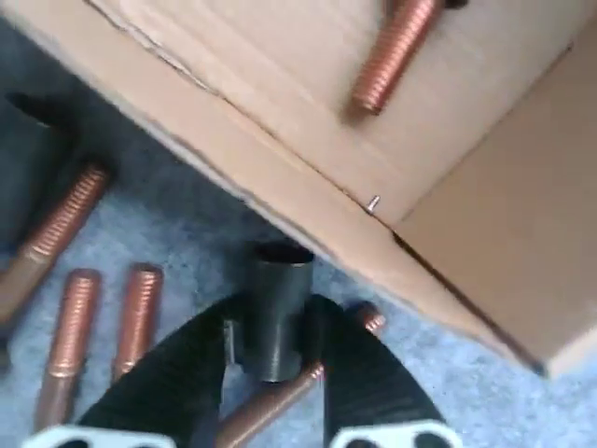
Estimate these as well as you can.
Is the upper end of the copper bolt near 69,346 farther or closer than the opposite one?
Closer

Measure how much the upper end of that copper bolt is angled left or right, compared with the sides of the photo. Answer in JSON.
{"direction": "right", "degrees": 13}

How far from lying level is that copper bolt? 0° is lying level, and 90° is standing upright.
7 degrees

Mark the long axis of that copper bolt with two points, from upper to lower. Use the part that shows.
88,269 and 49,432

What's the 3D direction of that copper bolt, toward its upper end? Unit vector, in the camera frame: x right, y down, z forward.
x=0.28, y=-0.95, z=-0.11

